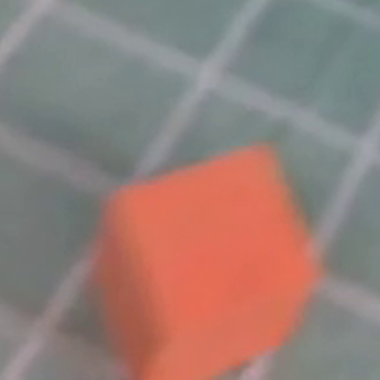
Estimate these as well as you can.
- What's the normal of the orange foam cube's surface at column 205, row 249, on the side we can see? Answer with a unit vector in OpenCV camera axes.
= [0.19, -0.46, -0.87]
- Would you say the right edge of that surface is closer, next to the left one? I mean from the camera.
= no
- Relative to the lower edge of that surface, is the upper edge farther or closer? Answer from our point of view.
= farther
